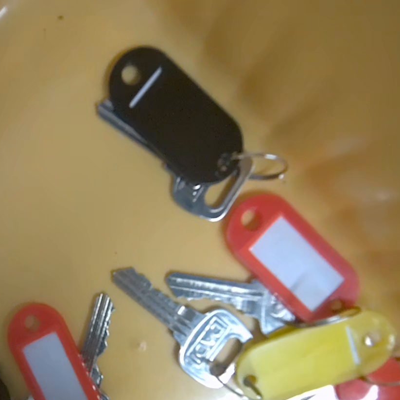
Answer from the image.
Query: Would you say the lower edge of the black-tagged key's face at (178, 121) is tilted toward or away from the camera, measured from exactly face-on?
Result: toward
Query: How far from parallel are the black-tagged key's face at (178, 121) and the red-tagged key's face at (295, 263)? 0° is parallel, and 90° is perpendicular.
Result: 1 degree
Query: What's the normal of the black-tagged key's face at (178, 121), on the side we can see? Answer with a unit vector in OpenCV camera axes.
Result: [0.25, -0.12, -0.96]
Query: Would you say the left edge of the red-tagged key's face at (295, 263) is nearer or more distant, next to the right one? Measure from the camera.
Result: nearer
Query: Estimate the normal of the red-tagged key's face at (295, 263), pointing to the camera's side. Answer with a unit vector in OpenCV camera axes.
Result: [0.24, -0.11, -0.96]
